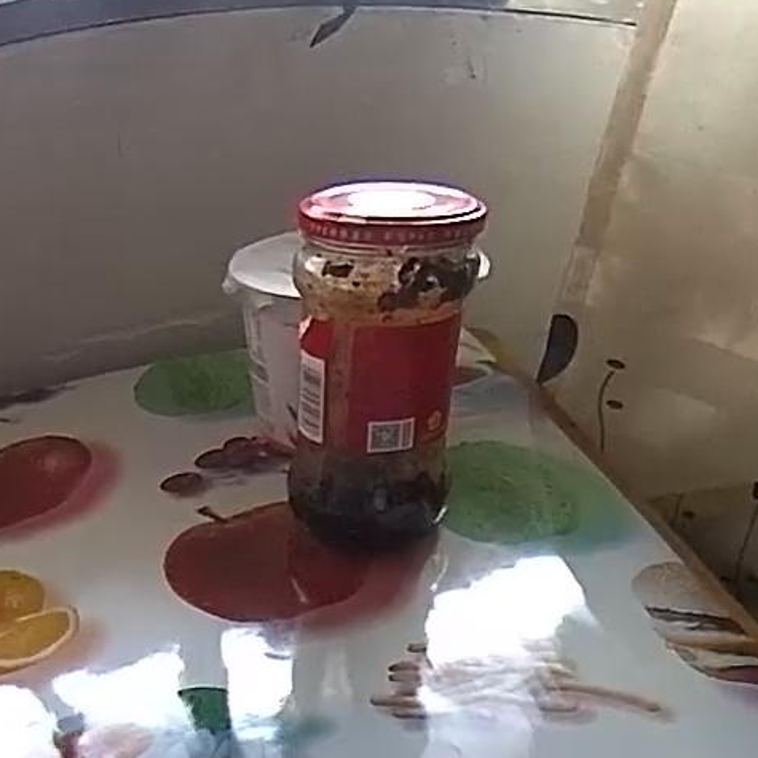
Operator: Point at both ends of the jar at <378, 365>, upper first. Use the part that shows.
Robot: <398, 182> and <366, 551>
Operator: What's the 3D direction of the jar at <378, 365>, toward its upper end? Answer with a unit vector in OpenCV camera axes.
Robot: [0.04, -0.92, -0.39]
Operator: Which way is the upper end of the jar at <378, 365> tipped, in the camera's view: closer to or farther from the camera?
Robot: closer
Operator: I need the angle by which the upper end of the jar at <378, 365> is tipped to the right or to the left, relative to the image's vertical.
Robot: right by 5°
